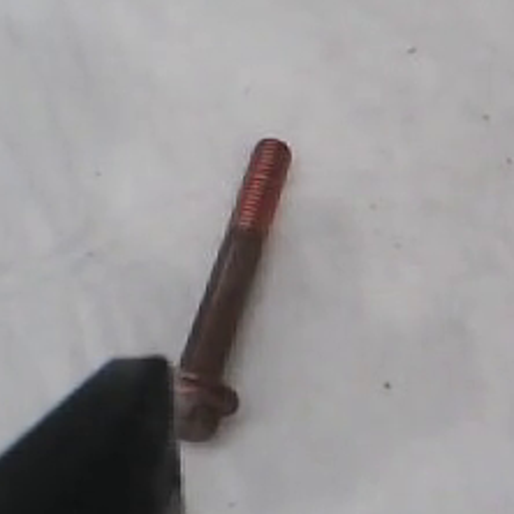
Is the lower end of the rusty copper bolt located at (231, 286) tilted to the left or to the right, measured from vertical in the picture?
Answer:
to the left
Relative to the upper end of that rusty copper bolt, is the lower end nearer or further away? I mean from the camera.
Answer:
nearer
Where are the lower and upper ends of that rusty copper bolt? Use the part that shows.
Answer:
(184, 440) and (275, 140)
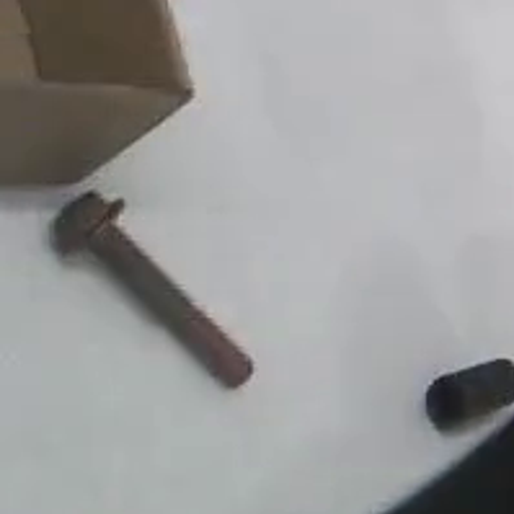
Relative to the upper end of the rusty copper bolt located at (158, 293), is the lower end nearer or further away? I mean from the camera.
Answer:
further away
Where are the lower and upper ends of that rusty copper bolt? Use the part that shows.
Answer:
(244, 382) and (70, 202)
